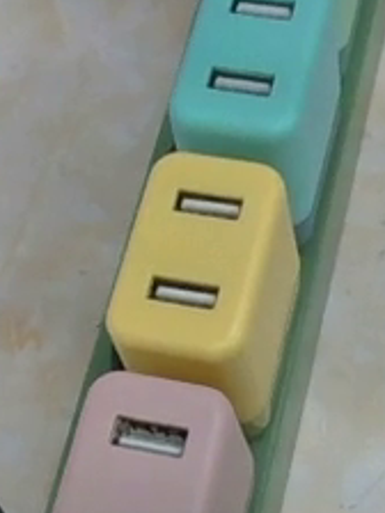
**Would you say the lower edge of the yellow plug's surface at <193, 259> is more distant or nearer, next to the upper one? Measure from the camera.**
nearer

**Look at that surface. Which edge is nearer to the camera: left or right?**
right

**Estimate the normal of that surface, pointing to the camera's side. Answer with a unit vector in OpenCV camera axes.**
(-0.16, -0.48, -0.87)

